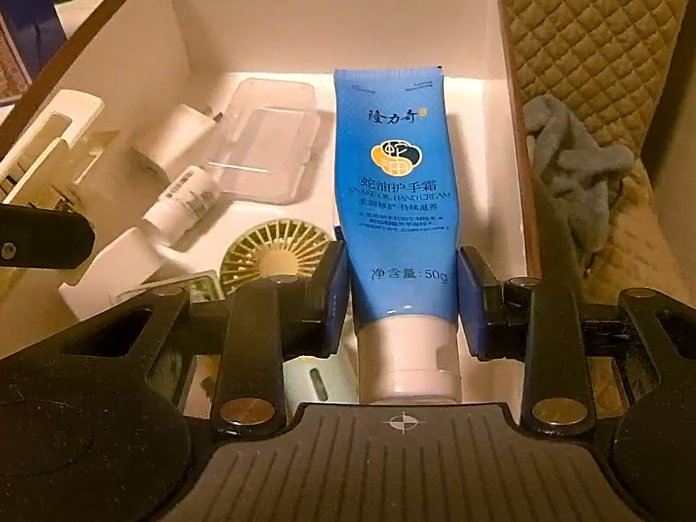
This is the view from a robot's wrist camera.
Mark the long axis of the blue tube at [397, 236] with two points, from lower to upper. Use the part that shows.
[409, 404] and [385, 67]

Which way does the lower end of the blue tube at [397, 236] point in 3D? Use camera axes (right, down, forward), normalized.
x=0.01, y=0.87, z=-0.49

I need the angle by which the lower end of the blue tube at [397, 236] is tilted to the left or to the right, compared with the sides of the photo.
right by 4 deg

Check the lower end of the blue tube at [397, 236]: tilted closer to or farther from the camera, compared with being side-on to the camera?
closer

